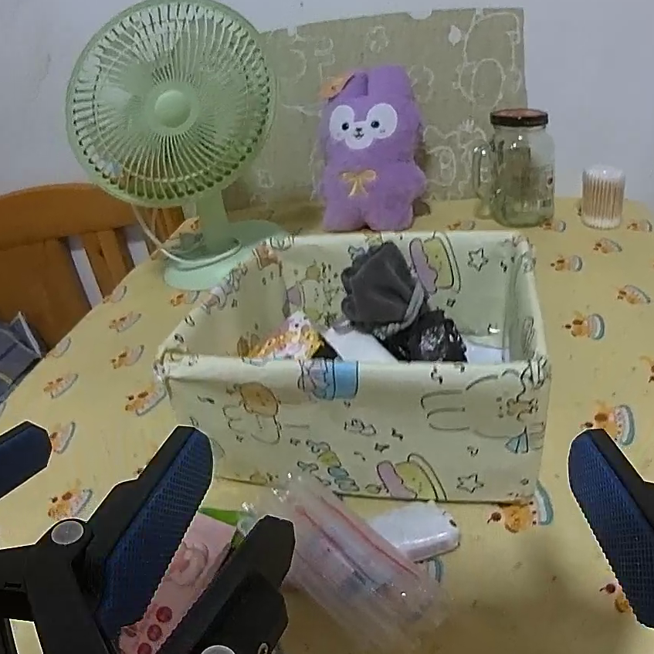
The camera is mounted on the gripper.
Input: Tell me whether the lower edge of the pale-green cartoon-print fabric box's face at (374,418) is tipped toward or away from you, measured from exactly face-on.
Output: Away
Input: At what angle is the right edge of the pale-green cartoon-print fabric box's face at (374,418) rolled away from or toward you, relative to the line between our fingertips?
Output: 9 degrees toward
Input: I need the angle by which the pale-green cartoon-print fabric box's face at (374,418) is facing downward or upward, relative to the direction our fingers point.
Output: 16 degrees down
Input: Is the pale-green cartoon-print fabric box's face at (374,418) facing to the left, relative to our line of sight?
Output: Yes
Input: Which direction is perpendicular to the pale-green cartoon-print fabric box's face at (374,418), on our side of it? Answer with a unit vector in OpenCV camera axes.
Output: [-0.26, 0.56, -0.79]
